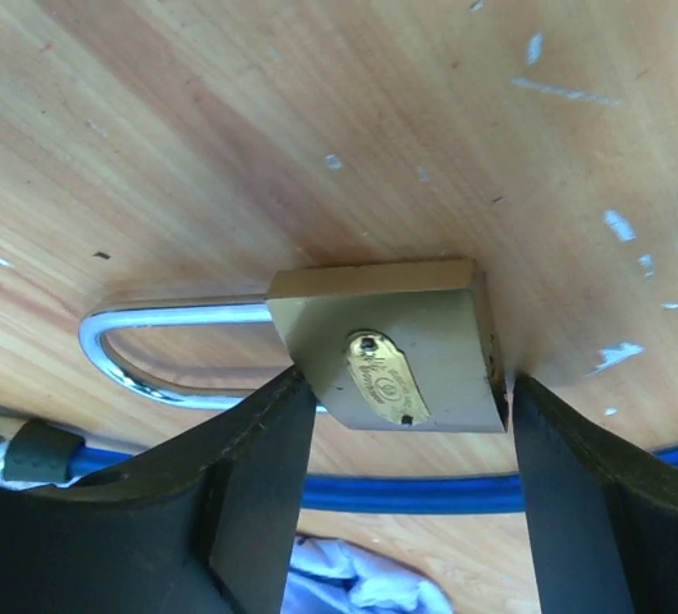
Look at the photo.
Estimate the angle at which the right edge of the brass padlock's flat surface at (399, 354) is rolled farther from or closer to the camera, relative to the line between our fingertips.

8 degrees closer

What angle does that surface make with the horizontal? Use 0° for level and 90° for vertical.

5 degrees

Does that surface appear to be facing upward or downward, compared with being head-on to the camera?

down

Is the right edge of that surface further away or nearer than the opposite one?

nearer

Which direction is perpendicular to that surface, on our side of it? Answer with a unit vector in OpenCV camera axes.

(-0.25, 0.71, -0.66)

